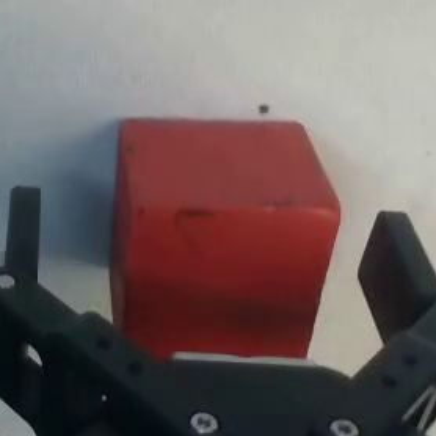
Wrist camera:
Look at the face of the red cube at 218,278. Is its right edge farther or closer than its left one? farther
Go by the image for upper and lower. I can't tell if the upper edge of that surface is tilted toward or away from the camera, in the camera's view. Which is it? toward the camera
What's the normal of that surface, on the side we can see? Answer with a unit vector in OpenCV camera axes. x=0.14, y=0.48, z=-0.87
